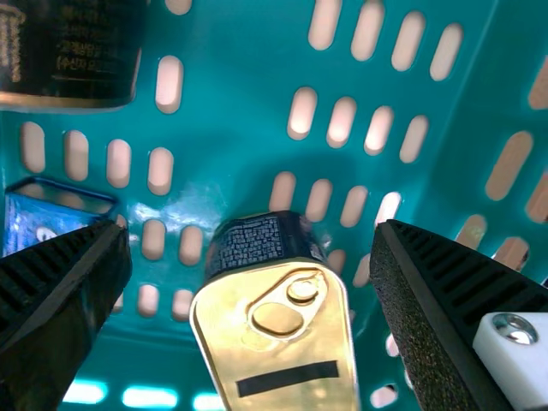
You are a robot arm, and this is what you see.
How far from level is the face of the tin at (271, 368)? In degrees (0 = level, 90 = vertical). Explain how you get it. Normal (right, down, forward): x=0.08, y=0.39, z=-0.92
Up: x=0.08, y=0.39, z=-0.92
Result: 0 degrees
